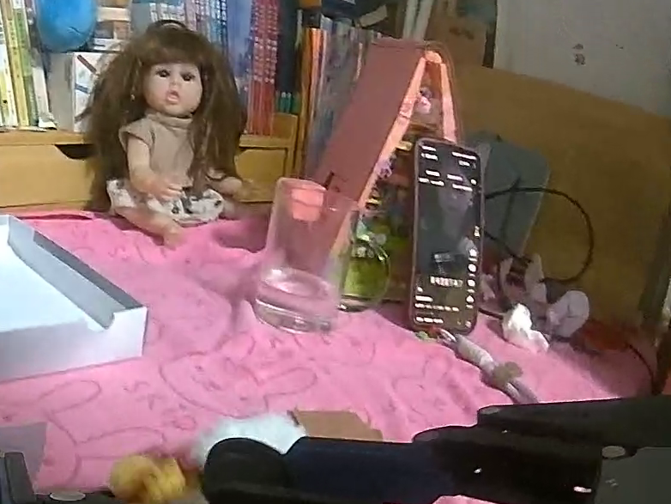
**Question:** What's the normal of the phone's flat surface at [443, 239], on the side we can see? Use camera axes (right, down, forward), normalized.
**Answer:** [0.39, -0.03, -0.92]

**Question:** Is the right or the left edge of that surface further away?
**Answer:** The right edge

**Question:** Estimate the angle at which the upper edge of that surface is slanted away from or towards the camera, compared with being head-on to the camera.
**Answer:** Away from the camera by 3 deg

